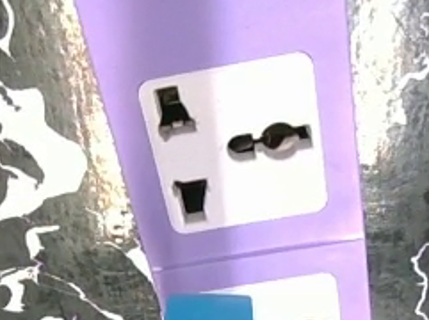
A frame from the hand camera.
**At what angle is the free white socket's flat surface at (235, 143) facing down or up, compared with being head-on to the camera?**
Down by 25 degrees.

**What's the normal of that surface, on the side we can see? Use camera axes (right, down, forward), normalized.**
(0.02, 0.44, -0.90)

